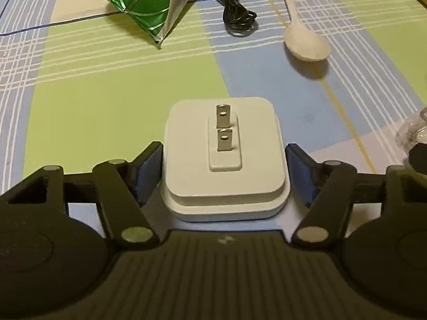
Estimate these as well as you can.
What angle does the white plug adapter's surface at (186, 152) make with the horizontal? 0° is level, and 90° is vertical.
3°
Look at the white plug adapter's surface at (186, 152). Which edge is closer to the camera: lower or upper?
lower
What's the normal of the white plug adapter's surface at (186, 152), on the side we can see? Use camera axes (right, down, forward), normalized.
x=-0.03, y=-0.45, z=-0.89
